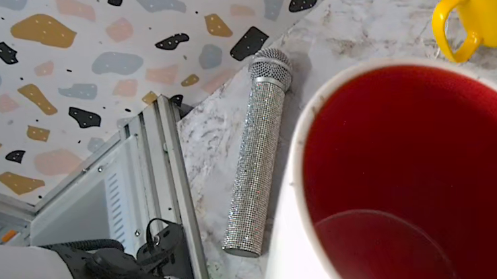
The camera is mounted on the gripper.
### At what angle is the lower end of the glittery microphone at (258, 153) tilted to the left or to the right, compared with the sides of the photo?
9 degrees to the left

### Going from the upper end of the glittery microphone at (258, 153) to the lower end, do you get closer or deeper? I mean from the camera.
closer

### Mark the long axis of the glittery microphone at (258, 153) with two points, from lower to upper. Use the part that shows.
(241, 255) and (275, 48)

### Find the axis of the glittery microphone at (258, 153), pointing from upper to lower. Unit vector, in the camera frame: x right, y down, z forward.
(-0.18, 0.90, -0.39)

